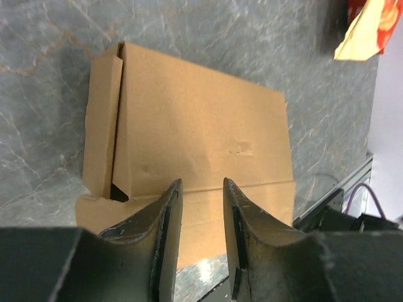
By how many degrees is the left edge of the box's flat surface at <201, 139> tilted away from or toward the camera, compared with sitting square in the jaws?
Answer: 41 degrees toward
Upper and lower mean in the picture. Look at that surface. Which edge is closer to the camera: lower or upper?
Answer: Lower
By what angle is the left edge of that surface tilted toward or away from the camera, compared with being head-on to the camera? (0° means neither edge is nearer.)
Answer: 40 degrees toward
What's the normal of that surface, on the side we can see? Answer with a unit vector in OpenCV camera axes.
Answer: (0.64, -0.08, -0.76)
